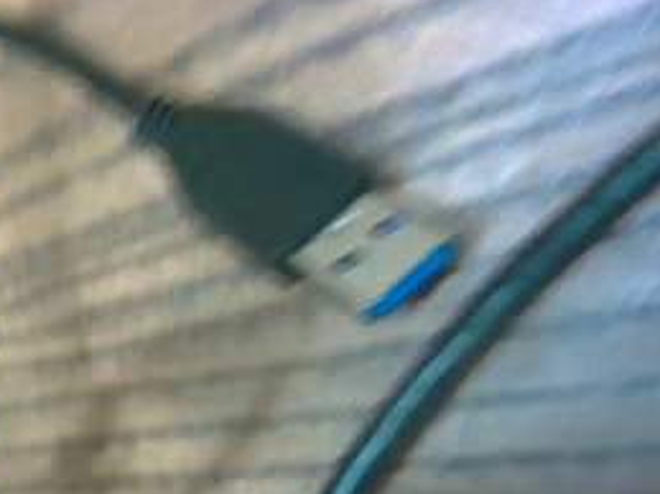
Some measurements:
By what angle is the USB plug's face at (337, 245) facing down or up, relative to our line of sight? 1 degree up
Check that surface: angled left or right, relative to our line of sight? left
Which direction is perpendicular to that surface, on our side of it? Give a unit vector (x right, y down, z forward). [-0.39, -0.02, -0.92]
